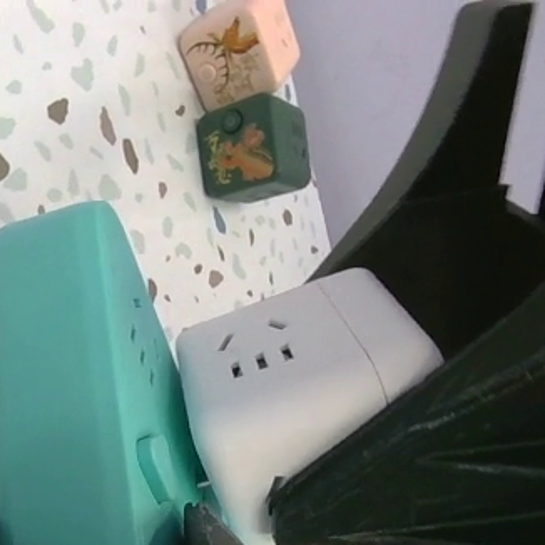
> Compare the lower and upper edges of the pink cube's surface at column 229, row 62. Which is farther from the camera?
Lower.
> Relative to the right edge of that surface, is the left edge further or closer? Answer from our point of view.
Further.
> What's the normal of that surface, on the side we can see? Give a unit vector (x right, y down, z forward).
[-0.26, 0.48, -0.84]
